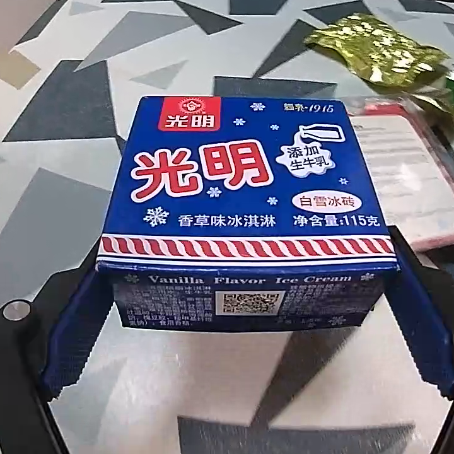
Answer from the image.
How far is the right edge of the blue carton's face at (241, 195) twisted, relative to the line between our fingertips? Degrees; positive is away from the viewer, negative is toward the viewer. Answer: 1
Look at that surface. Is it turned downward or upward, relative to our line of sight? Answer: upward
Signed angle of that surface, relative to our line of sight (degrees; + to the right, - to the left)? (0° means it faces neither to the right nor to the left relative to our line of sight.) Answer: 2
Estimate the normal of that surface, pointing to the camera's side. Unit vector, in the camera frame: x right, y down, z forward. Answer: x=0.00, y=-0.58, z=-0.81
